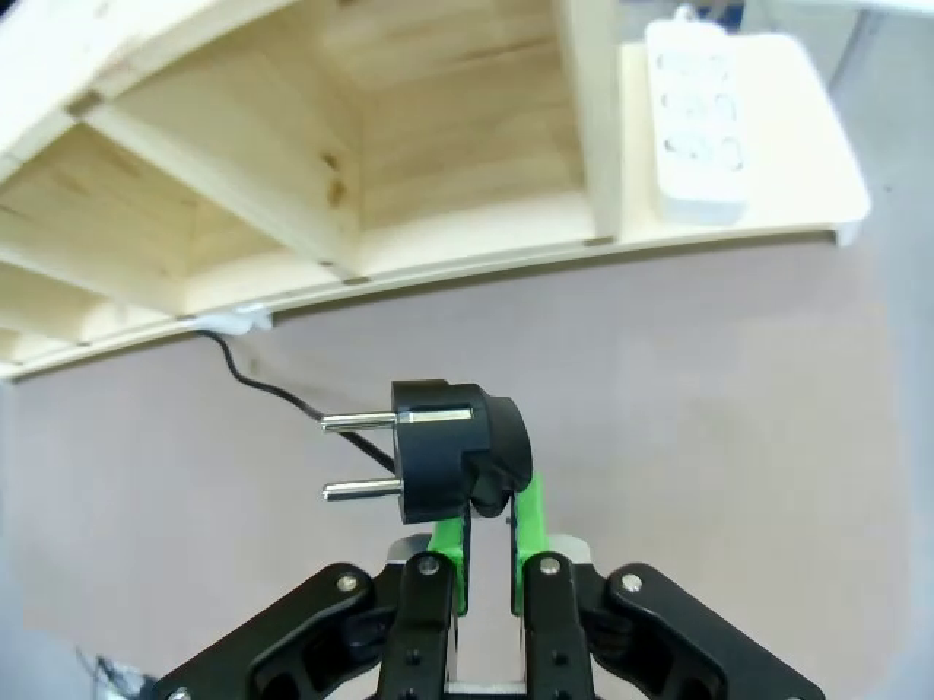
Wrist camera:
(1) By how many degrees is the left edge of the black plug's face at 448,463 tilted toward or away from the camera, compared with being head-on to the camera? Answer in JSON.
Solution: {"direction": "toward", "degrees": 3}
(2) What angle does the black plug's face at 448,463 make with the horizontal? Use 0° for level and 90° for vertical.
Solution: 24°.
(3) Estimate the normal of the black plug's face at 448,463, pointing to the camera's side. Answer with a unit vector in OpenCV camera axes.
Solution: x=0.09, y=0.06, z=-0.99
